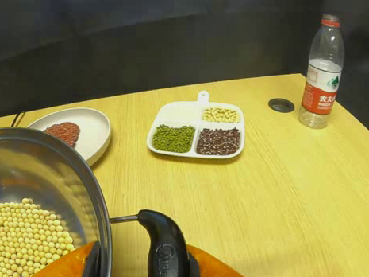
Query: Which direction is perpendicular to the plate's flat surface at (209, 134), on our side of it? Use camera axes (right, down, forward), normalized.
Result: (-0.08, -0.75, -0.66)
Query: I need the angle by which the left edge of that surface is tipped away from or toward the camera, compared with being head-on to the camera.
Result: 2° away from the camera.
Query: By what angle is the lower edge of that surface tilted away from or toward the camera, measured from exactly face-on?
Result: 49° toward the camera.
